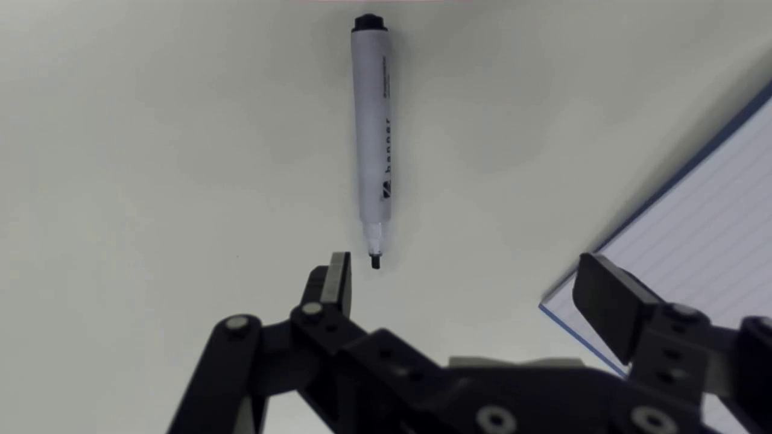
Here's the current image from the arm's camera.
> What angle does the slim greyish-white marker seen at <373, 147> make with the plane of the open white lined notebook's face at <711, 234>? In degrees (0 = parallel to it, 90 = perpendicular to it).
2°
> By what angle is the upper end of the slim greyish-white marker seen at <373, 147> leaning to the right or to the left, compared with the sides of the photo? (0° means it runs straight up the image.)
Left by 1°
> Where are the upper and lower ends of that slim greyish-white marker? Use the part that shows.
<370, 14> and <376, 268>
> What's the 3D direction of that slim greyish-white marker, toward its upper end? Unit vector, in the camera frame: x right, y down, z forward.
(-0.02, -0.96, -0.26)
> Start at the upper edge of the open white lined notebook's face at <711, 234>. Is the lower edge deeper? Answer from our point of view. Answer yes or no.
Yes
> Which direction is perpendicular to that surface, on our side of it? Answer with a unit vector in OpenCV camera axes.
(-0.10, 0.22, -0.97)
